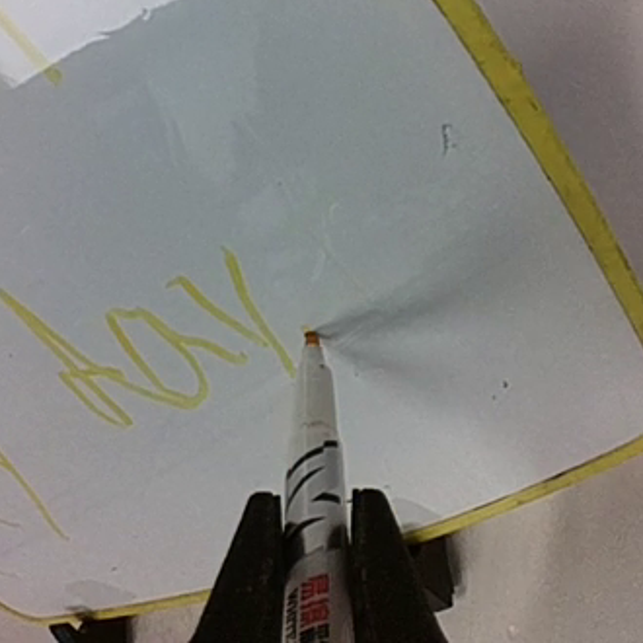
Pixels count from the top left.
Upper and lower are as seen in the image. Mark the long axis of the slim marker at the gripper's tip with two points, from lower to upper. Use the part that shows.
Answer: (314, 642) and (316, 334)
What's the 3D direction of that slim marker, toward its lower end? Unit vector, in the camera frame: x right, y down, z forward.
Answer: x=0.00, y=0.38, z=-0.92
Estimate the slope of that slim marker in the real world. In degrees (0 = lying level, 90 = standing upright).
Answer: 31°
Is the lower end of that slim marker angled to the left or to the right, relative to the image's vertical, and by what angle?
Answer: 0°
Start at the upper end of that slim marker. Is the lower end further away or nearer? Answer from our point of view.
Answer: nearer
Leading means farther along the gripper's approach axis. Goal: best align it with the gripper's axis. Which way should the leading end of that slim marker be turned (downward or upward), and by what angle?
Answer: turn it 16° upward
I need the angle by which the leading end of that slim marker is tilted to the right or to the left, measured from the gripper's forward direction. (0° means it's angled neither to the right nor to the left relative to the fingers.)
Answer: 0°
